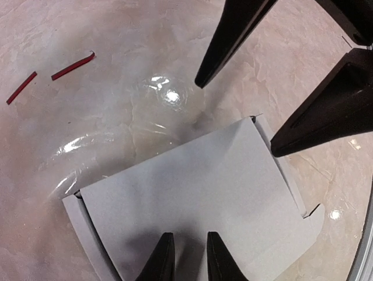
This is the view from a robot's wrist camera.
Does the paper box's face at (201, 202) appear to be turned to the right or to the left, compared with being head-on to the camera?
Right.
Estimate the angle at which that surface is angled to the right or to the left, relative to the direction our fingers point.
12° right.
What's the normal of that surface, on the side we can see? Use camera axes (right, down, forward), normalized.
(0.15, -0.26, -0.95)
